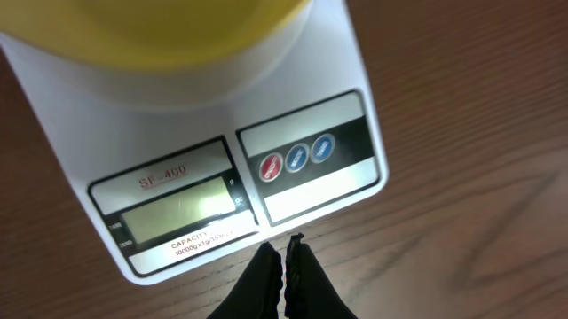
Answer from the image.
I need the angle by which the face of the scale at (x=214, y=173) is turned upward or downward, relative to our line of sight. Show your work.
Normal (right, down, forward): (0.20, 0.20, -0.96)
Result: down by 14°

